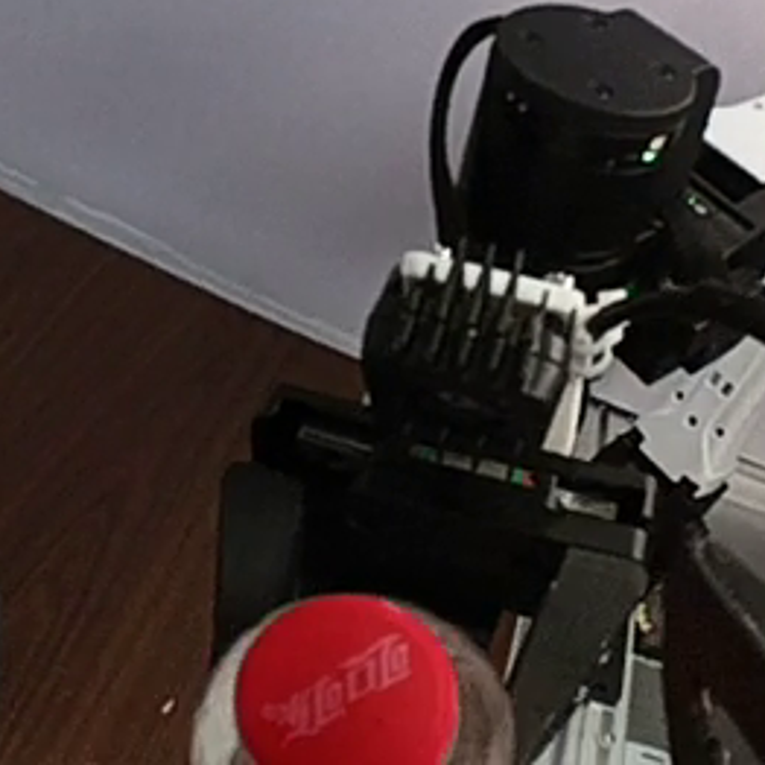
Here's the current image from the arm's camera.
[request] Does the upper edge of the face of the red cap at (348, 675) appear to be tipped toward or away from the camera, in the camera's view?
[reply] Away.
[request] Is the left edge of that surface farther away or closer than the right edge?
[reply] Farther away.
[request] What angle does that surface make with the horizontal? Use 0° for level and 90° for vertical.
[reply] 29°.
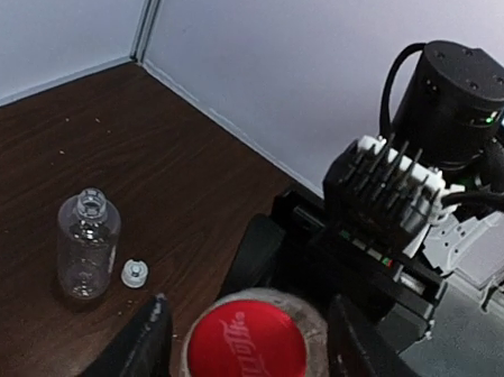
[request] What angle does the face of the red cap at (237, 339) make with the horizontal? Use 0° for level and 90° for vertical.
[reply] 37°.
